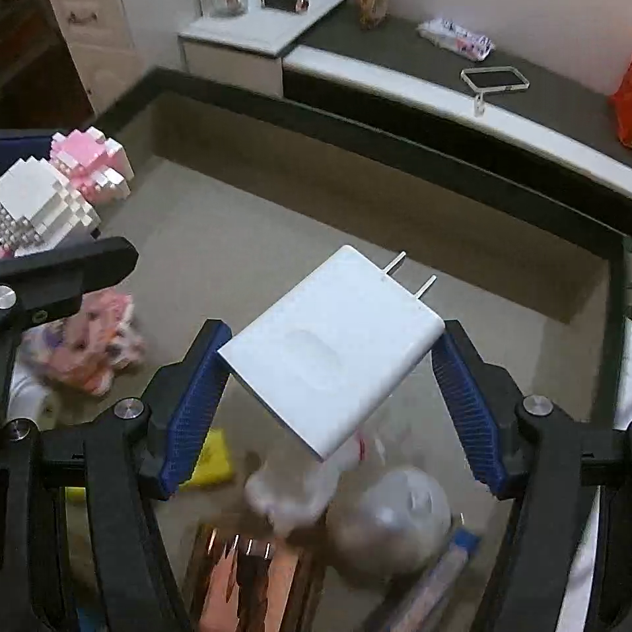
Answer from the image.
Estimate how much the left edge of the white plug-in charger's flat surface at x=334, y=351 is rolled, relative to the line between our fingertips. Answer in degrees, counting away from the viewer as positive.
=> -1
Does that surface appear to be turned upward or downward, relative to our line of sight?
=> up
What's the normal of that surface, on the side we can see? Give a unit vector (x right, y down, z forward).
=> x=-0.01, y=-0.37, z=-0.93
